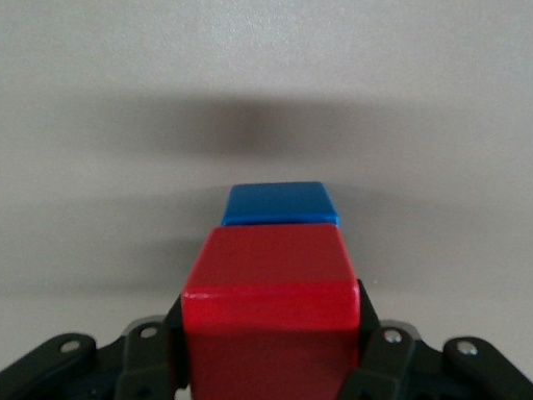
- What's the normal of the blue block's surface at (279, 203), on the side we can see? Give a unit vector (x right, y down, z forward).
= x=-0.04, y=-0.93, z=-0.36
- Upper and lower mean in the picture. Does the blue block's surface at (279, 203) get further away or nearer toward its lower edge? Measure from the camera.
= Nearer.
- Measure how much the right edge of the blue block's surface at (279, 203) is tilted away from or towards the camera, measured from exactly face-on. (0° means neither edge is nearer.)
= Towards the camera by 5 degrees.
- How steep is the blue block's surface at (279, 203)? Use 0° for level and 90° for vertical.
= 87 degrees.
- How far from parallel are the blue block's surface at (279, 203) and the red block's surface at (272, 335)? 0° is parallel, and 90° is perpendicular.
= 86 degrees.
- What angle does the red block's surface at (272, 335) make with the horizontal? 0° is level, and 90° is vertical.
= 3 degrees.
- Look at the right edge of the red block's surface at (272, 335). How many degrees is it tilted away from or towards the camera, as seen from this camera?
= Towards the camera by 1 degree.
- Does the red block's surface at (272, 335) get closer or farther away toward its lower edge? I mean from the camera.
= Farther away.
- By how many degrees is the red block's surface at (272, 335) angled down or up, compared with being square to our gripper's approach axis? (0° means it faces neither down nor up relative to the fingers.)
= Down by 4 degrees.
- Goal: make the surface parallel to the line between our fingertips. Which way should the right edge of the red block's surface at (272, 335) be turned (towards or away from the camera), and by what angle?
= Turn it towards the camera by 2 degrees.
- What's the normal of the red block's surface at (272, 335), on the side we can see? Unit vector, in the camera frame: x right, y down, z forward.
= x=-0.04, y=0.29, z=-0.96
